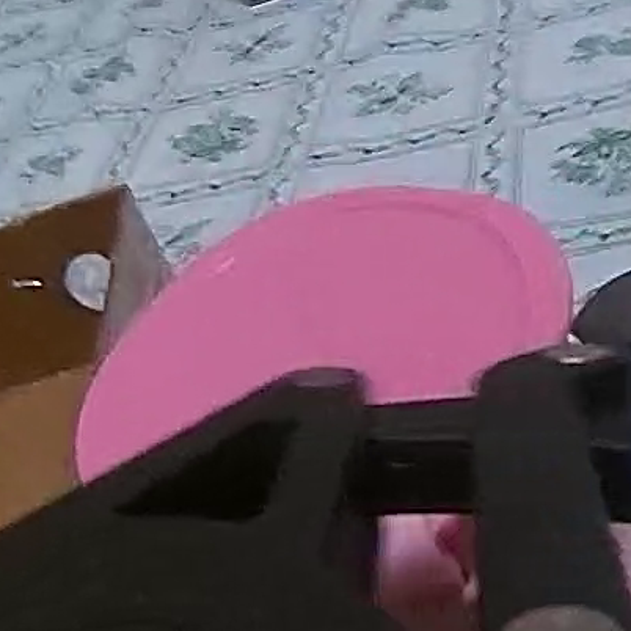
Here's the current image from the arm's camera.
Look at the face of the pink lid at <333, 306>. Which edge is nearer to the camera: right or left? the right edge
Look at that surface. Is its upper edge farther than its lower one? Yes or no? yes
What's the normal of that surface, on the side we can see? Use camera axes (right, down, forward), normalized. x=-0.39, y=-0.72, z=-0.57
